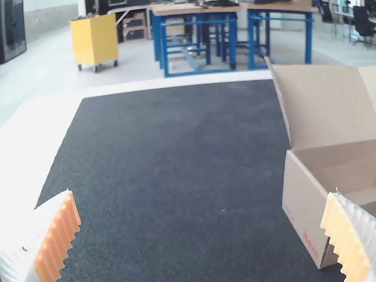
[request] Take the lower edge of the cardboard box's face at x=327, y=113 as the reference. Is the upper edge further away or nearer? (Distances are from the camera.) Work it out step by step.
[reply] Normal (right, down, forward): x=0.02, y=-0.37, z=-0.93
Result: further away
